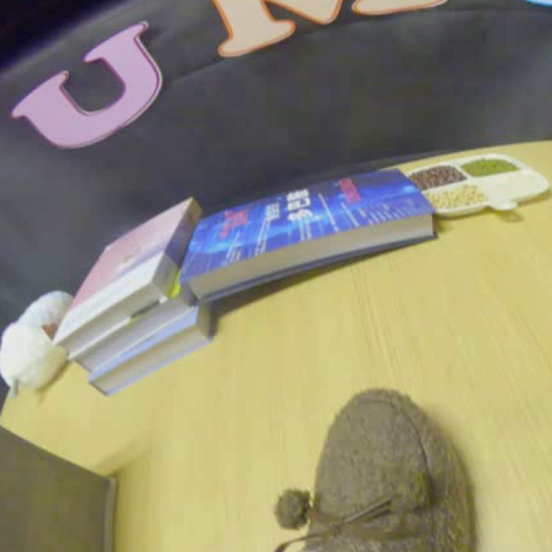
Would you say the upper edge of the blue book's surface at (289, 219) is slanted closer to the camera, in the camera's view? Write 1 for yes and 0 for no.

0

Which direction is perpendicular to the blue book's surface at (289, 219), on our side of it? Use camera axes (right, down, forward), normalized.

[-0.31, -0.79, -0.52]

